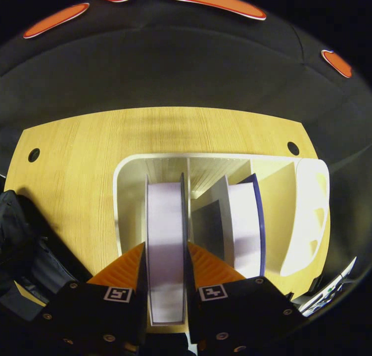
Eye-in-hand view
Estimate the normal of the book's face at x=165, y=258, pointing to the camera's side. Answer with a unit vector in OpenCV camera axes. (0.09, -0.39, -0.92)
